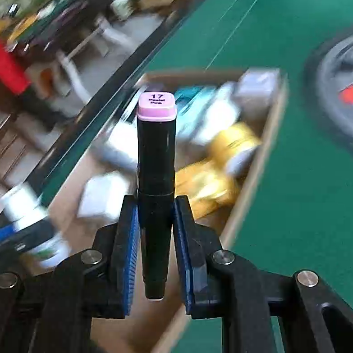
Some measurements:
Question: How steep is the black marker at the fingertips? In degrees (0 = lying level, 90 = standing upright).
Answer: 52°.

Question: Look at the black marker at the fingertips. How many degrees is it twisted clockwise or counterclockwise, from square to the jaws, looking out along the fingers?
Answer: 0°.

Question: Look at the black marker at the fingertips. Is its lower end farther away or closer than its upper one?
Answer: Farther away.

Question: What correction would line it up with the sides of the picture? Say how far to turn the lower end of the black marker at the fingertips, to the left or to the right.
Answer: 0°.

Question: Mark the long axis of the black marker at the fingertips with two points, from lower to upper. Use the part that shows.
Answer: column 154, row 300 and column 156, row 92

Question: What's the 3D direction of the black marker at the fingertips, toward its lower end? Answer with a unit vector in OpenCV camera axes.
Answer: (-0.04, 0.87, 0.49)

